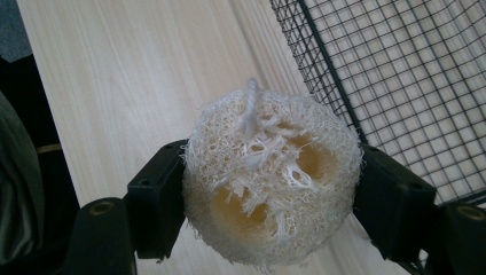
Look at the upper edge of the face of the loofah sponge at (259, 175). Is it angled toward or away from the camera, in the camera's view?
Toward

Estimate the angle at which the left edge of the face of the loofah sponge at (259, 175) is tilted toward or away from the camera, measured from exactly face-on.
3 degrees toward

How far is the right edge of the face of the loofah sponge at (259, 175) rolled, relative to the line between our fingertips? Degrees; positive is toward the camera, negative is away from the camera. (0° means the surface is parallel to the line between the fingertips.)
1

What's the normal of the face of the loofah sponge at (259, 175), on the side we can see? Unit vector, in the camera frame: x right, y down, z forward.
[-0.01, 0.18, -0.98]

